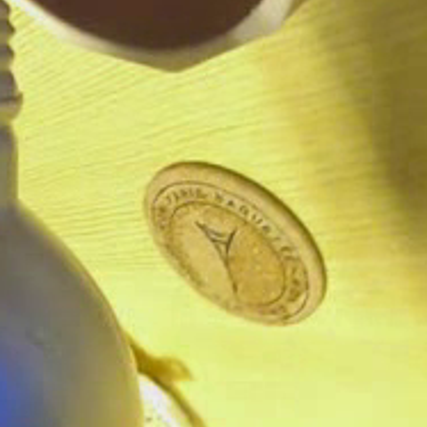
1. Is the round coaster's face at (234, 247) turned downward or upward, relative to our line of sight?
Down
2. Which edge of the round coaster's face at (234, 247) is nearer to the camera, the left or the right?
Right
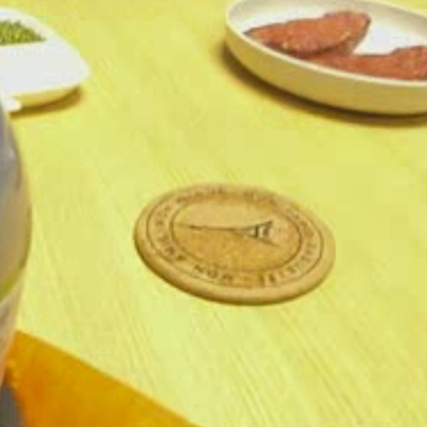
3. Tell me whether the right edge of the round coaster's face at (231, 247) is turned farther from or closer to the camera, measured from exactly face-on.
Farther
